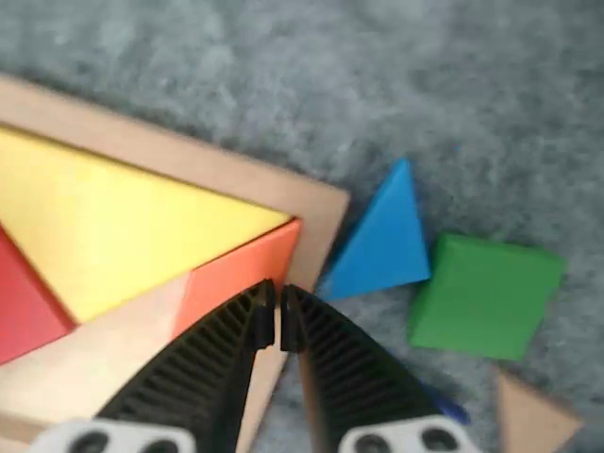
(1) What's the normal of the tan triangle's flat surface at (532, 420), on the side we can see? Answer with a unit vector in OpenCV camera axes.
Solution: [-0.03, 0.30, -0.95]
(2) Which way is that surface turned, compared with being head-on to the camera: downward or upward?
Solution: downward
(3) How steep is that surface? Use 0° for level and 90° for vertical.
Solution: 3 degrees
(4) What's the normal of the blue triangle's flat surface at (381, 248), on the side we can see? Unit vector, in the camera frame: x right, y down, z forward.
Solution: [-0.05, 0.34, -0.94]
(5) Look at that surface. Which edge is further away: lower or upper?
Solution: the lower edge
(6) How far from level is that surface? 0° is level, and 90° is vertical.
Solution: 2 degrees
